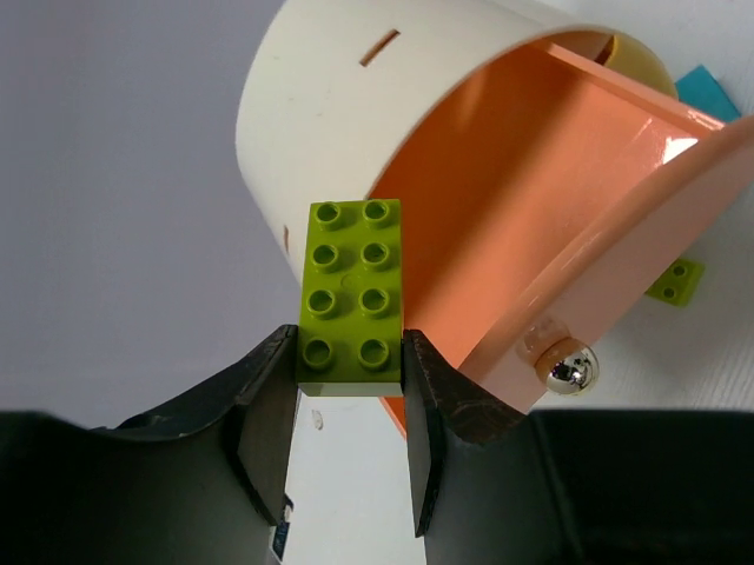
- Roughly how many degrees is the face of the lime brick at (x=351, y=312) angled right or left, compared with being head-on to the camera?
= left by 6°
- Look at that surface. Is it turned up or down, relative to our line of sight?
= up
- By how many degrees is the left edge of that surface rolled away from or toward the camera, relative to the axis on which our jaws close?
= away by 3°
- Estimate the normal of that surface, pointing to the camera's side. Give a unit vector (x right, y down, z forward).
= [-0.05, -0.46, -0.89]
